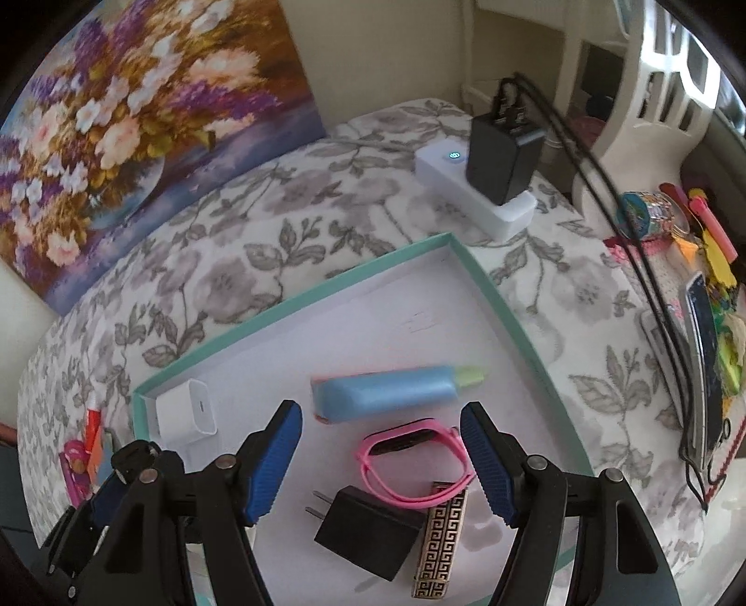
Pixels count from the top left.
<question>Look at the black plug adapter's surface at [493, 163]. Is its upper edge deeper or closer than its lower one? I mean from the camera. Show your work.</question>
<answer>Normal (right, down, forward): [-0.78, 0.61, -0.14]
Result: closer</answer>
